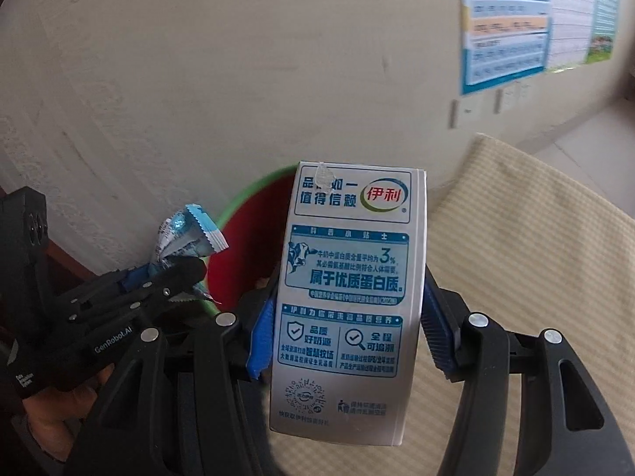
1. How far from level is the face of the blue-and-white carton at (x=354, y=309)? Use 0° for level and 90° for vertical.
22°
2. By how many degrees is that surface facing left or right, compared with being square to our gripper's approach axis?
left by 6°
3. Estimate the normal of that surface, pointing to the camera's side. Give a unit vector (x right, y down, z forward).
(-0.21, -0.14, -0.97)
